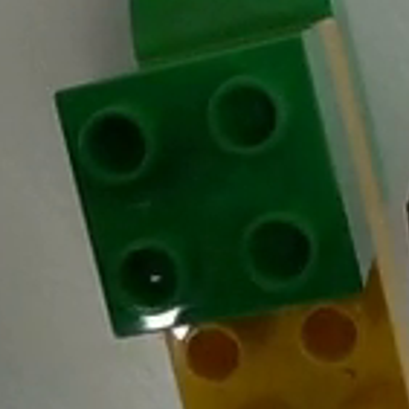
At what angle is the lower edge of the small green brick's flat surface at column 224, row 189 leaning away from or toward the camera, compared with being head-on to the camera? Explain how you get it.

Normal (right, down, forward): [-0.19, 0.19, -0.96]
Result: 10° away

